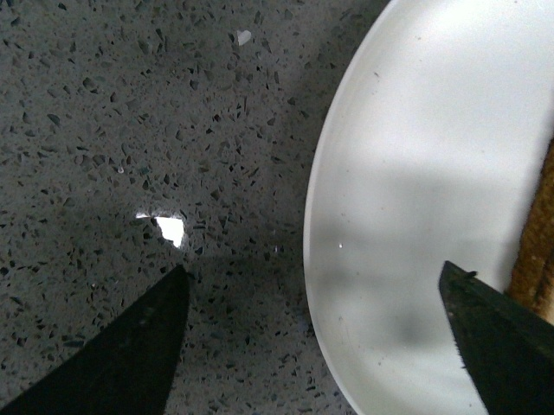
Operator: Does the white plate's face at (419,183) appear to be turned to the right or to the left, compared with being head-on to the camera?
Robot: right
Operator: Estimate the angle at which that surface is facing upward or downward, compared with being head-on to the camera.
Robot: down by 5°
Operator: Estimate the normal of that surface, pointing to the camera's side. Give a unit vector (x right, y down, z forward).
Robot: [0.18, 0.13, -0.98]
